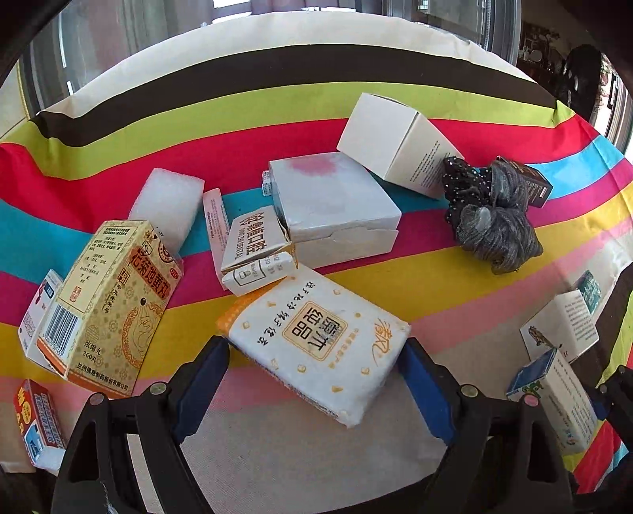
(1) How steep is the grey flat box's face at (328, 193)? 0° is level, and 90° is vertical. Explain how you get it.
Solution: Normal (right, down, forward): [-0.01, -0.64, -0.77]
Up: [-0.01, -0.65, -0.76]
Result: 0°.
